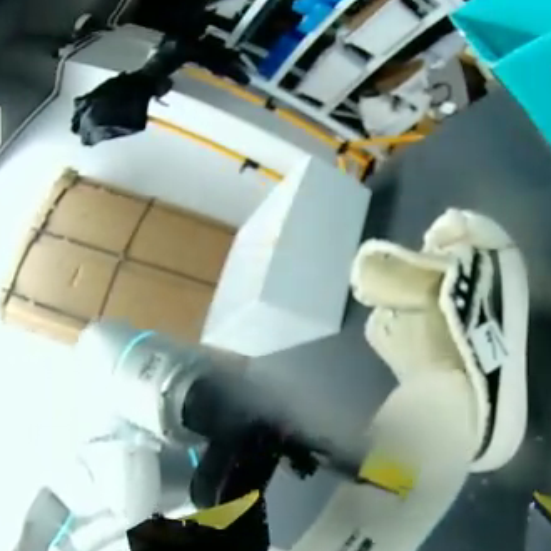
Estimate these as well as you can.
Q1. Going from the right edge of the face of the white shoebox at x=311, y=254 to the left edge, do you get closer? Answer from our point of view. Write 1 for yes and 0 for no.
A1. 1

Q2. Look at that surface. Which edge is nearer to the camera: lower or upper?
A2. Lower.

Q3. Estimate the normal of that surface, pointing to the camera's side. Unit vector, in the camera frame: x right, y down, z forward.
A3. (0.42, -0.28, -0.86)

